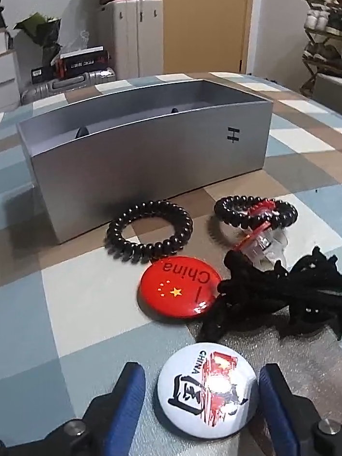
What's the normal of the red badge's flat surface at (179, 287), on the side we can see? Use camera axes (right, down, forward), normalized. [-0.05, -0.75, -0.66]
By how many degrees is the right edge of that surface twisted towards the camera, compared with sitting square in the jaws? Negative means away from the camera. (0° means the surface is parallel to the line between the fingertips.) 0
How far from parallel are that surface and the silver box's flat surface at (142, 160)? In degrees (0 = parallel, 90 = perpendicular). 88°
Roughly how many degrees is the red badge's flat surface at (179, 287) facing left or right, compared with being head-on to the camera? 3° left
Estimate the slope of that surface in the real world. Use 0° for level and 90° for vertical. 2°
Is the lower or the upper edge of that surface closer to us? lower
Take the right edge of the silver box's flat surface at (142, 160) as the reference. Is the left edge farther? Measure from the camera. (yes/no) no
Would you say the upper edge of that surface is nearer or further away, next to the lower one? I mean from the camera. nearer
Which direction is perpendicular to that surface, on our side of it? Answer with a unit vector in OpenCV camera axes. [0.52, 0.52, -0.68]
